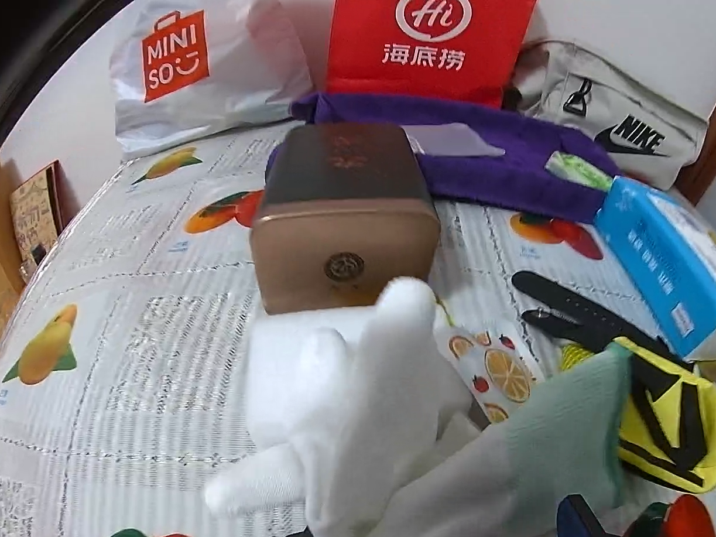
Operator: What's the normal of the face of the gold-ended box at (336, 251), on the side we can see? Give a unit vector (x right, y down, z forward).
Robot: [0.07, 0.61, -0.79]
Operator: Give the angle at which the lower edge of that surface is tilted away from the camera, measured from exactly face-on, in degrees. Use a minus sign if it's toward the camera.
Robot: 35
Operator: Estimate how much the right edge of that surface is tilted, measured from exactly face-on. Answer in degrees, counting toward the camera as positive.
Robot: -2
